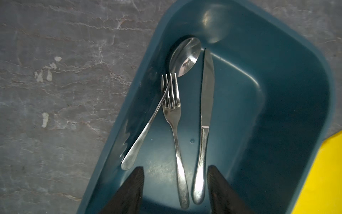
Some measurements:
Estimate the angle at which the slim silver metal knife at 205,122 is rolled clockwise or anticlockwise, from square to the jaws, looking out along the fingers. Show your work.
Ends: upper 211,48; lower 198,204
Axis, lower to upper (right, down, forward): [0.07, -1.00, -0.06]
Fingers: [0.00, -0.46, 0.89]
Result: clockwise by 5 deg
